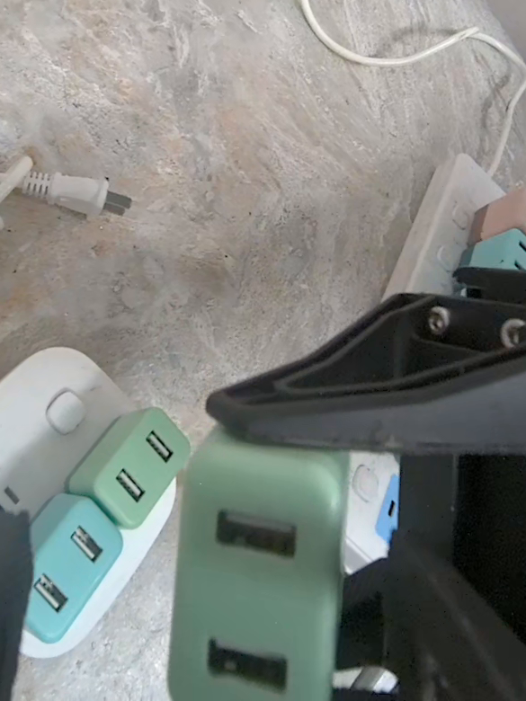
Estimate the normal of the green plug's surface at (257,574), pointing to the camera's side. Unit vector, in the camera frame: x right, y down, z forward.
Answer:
[-0.14, 0.10, -0.99]
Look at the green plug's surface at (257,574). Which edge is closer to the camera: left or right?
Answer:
the right edge
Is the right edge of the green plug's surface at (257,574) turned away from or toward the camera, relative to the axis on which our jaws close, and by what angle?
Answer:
toward the camera by 14°
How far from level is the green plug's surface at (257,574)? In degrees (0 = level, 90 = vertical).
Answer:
43°
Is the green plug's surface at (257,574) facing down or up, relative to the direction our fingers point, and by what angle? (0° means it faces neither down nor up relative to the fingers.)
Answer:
up by 34°
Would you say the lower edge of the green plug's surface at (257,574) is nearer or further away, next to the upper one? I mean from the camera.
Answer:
further away
